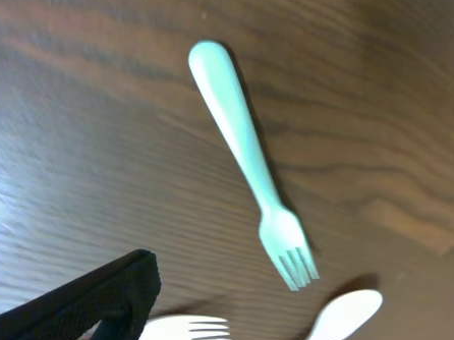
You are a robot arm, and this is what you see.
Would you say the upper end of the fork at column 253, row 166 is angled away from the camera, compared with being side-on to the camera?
No
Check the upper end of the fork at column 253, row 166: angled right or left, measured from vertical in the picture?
Left
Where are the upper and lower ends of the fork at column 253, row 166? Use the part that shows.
column 201, row 41 and column 304, row 287
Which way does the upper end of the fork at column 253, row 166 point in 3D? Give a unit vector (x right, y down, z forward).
[-0.39, -0.89, -0.24]
